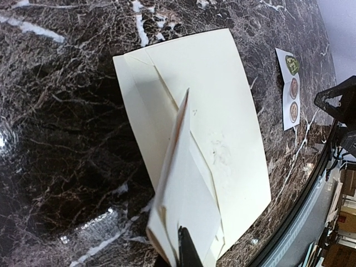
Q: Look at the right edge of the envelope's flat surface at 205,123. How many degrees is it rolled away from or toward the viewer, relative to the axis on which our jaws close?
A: 33° away.
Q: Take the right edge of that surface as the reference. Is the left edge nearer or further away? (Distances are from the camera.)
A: Nearer.
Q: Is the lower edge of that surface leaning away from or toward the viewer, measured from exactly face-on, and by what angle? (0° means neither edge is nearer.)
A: 2° away.
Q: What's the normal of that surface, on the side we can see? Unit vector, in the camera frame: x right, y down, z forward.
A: (0.55, 0.07, -0.83)
